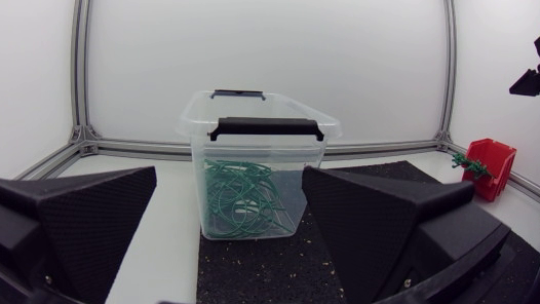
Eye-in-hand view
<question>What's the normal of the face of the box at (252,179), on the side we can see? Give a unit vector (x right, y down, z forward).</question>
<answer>x=0.22, y=0.51, z=-0.83</answer>
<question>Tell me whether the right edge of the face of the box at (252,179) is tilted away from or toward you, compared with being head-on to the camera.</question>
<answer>away from me</answer>
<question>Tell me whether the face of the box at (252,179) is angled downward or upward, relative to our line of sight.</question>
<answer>downward</answer>
